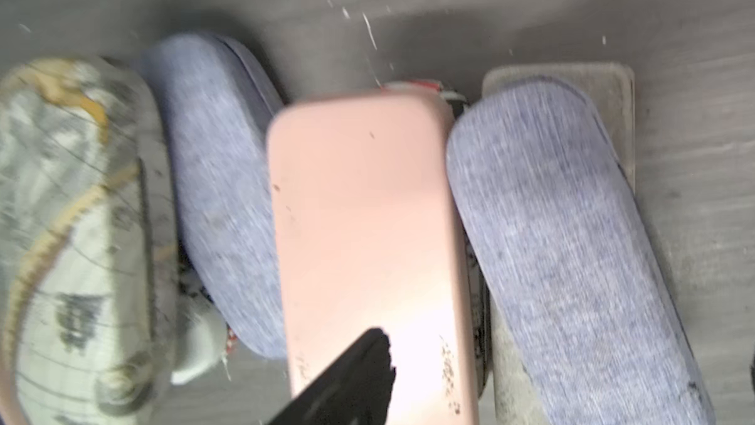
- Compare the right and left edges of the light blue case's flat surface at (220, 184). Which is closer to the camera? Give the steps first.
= Normal (right, down, forward): (-0.40, 0.25, -0.88)
Result: right
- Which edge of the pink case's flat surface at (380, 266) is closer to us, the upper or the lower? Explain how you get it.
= Normal (right, down, forward): (-0.46, 0.26, -0.85)
Result: upper
